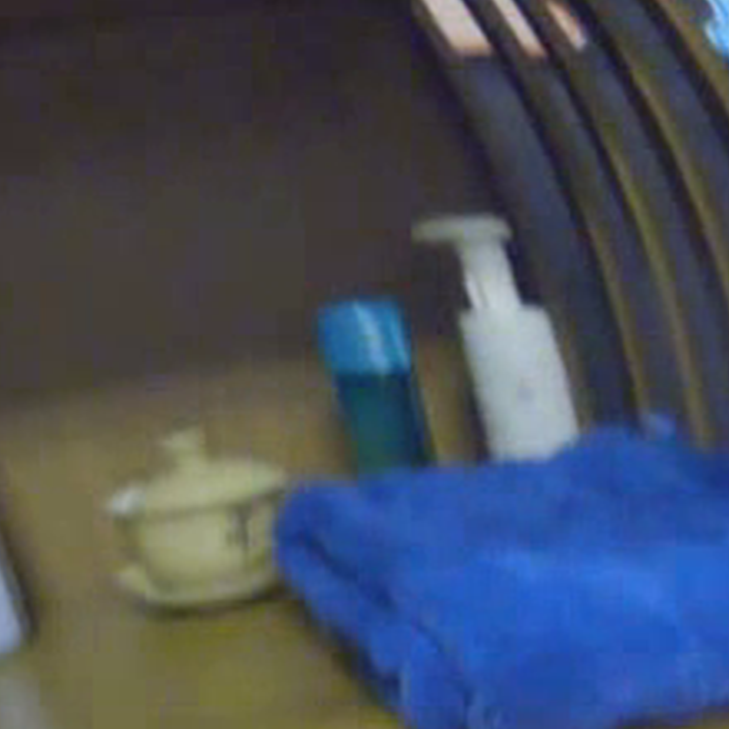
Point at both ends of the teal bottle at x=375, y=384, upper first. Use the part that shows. x=353, y=299 and x=394, y=471
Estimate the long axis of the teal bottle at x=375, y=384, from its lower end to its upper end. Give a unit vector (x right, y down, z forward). (-0.16, -0.99, -0.06)
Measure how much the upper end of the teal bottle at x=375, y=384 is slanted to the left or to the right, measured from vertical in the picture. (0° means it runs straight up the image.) 13° to the left.
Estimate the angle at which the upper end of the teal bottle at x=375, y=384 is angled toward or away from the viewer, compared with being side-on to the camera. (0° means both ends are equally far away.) 5° toward the viewer.
